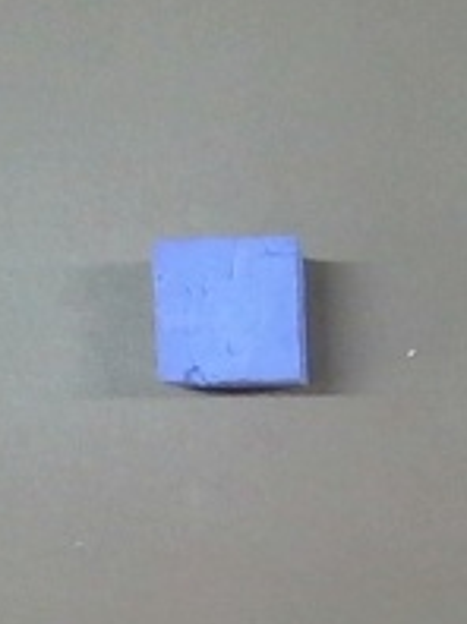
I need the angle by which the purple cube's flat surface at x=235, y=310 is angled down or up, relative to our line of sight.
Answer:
7 deg up
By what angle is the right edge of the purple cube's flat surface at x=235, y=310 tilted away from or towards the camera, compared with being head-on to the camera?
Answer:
5 deg towards
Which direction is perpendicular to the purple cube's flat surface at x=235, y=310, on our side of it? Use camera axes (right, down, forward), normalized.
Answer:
(-0.08, -0.13, -0.99)
